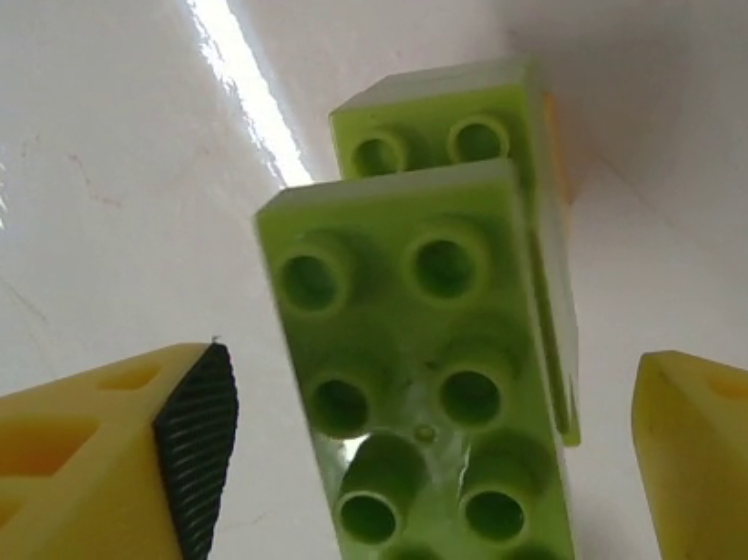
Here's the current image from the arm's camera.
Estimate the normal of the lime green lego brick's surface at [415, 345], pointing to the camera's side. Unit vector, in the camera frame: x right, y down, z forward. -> (-0.21, 0.36, -0.91)
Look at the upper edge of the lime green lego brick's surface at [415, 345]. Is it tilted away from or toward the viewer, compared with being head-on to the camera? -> toward
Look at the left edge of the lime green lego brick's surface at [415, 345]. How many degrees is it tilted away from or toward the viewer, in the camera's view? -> away by 10°
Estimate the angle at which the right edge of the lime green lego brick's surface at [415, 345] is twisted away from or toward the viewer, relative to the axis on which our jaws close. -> toward by 8°
